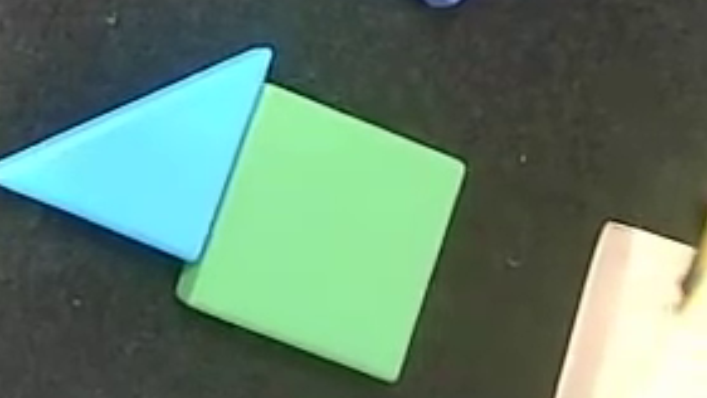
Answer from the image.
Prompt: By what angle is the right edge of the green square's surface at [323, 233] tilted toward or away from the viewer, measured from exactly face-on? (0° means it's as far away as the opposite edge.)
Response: Away by 24 deg

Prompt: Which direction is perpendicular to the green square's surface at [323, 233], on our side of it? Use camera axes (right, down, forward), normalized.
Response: x=0.42, y=0.14, z=-0.90

